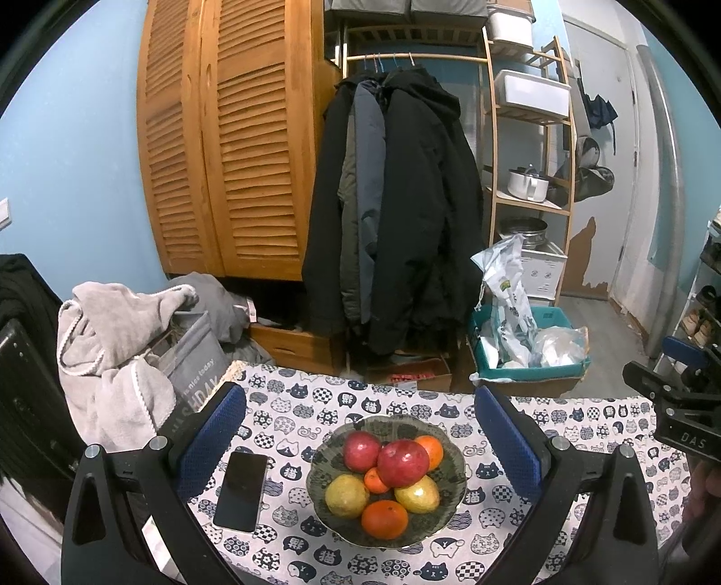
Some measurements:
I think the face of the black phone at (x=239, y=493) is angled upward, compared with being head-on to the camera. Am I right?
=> yep
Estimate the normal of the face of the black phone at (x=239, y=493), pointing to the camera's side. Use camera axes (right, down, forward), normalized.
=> [0.02, -0.90, -0.43]
